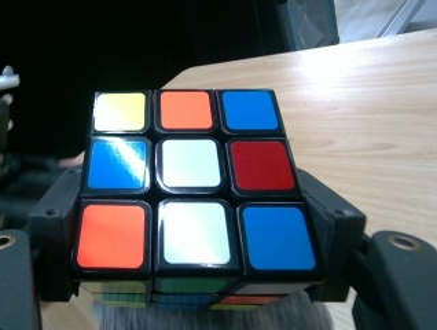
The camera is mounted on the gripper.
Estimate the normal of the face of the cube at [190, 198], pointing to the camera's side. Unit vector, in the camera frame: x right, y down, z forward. (0.16, -0.53, -0.83)
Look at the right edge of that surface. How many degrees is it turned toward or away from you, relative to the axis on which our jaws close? 1° toward me
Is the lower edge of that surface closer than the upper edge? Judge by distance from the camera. yes
